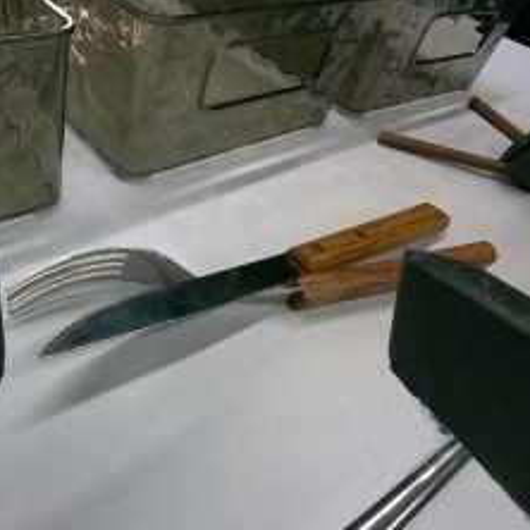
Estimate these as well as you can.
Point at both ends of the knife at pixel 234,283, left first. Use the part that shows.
38,345 and 447,214
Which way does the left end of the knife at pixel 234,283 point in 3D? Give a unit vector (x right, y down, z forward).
x=-0.74, y=0.23, z=-0.63
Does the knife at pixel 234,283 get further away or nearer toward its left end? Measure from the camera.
Nearer.
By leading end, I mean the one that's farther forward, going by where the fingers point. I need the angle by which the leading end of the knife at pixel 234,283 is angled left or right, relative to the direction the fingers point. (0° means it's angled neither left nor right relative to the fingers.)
58 degrees right.
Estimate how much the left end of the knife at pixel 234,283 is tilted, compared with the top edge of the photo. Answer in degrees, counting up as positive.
-18
